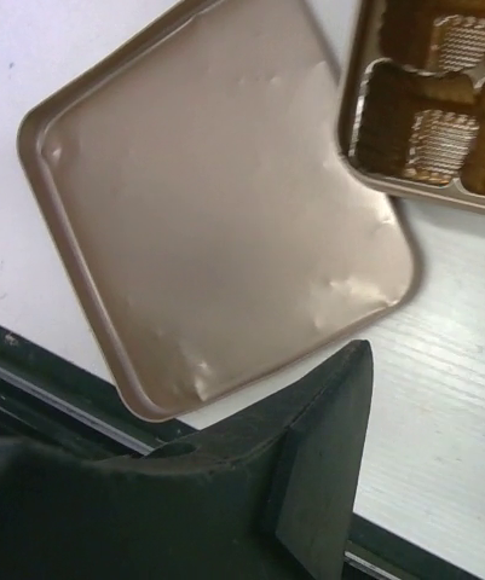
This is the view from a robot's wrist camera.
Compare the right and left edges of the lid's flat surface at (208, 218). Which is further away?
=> The left edge.
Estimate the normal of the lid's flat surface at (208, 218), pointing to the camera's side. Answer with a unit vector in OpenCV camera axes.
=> (-0.59, 0.05, -0.81)
